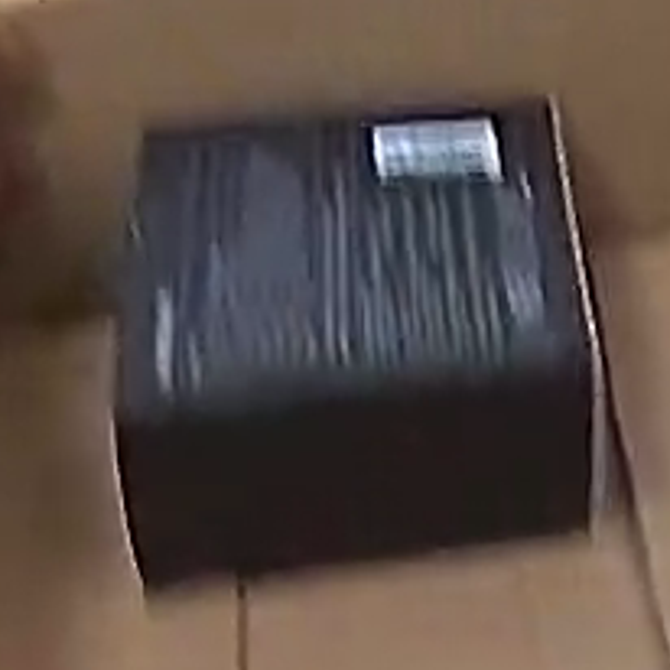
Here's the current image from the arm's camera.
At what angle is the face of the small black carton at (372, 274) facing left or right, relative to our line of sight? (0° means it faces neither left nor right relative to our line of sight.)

2 deg left.

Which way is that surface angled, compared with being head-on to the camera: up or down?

Up.

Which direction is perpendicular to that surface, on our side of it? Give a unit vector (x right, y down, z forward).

(-0.04, -0.79, -0.61)

